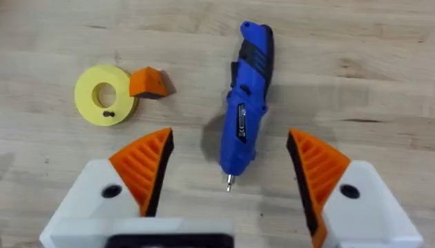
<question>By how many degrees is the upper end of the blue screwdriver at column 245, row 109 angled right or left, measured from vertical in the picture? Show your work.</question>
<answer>Ends: upper column 263, row 23; lower column 228, row 191
Result: Right by 12°</answer>
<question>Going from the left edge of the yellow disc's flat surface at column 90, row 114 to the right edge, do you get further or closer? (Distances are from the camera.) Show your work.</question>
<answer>Normal (right, down, forward): [-0.10, 0.05, -0.99]
Result: Closer</answer>
